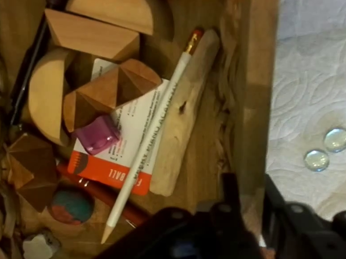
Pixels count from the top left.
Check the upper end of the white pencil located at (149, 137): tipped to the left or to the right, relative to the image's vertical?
To the right
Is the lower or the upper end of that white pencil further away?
The lower end
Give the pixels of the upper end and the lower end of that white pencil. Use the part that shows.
(198, 28) and (102, 243)
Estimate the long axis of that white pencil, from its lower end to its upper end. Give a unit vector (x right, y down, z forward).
x=0.41, y=-0.90, z=-0.16
